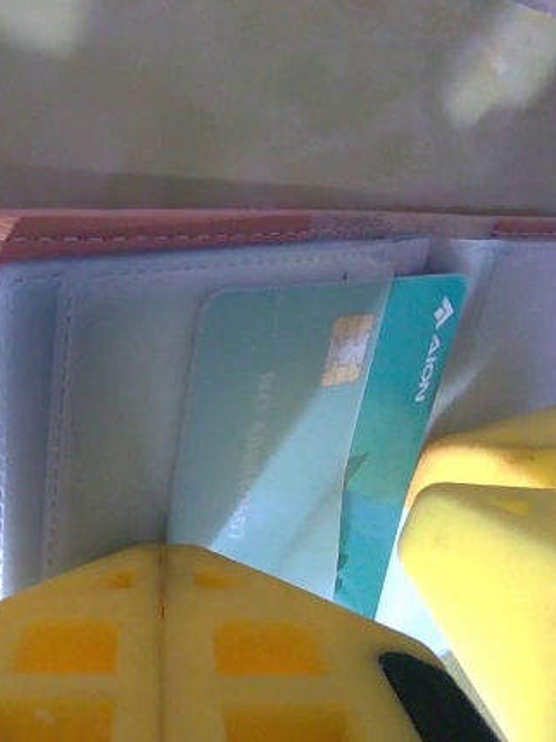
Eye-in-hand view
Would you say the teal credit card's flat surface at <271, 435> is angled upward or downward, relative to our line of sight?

down

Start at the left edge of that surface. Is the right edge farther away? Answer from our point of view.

yes

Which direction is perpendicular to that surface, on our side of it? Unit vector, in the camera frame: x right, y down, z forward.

[0.63, 0.37, -0.68]

